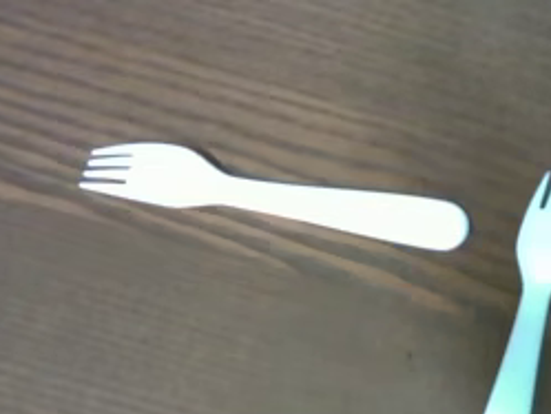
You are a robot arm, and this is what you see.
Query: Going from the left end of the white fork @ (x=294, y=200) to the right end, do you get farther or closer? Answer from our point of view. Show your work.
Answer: Ends: right (x=467, y=232); left (x=81, y=161)
Axis, left to right (right, down, forward): [0.92, 0.13, -0.38]
Result: closer
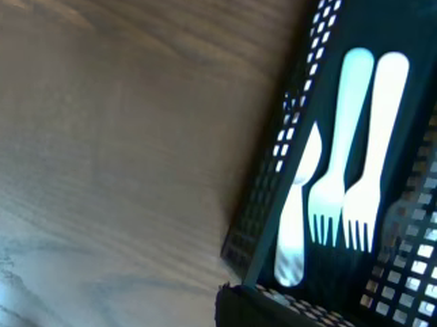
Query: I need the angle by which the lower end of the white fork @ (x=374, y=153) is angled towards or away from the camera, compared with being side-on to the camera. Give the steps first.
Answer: Ends: lower (x=353, y=249); upper (x=397, y=52)
Axis, upper to lower (right, down, forward): [-0.19, 0.98, -0.06]
Result: 8° towards
